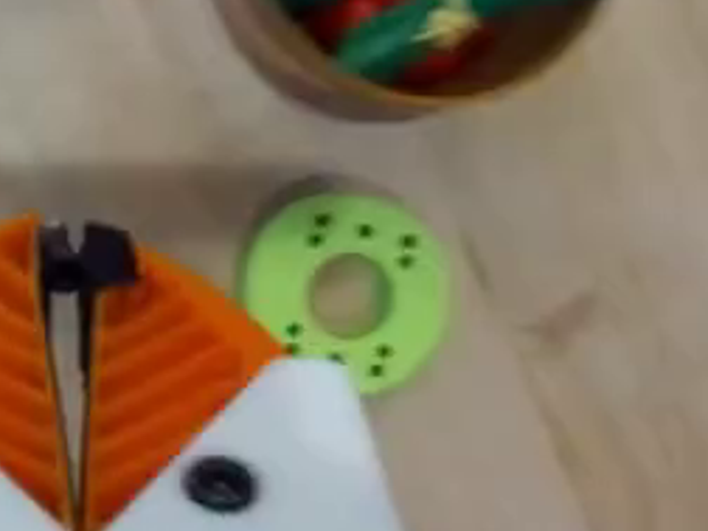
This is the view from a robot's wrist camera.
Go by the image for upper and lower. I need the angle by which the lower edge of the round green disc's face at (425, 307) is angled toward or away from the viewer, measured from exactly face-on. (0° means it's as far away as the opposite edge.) away from the viewer by 7 degrees
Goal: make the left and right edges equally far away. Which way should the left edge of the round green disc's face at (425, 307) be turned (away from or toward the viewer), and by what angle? turn it away from the viewer by 21 degrees
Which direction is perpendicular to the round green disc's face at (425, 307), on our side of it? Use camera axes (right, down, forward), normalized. (0.29, 0.08, -0.95)
